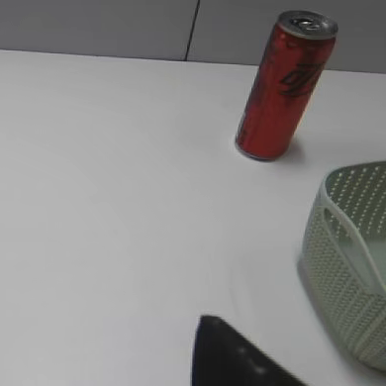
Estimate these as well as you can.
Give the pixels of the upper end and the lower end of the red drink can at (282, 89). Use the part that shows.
(312, 12) and (254, 158)

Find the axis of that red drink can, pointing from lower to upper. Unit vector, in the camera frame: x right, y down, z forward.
[0.18, -0.68, -0.71]

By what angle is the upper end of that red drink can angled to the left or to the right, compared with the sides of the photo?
Right by 21°.

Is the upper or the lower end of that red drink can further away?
Lower.

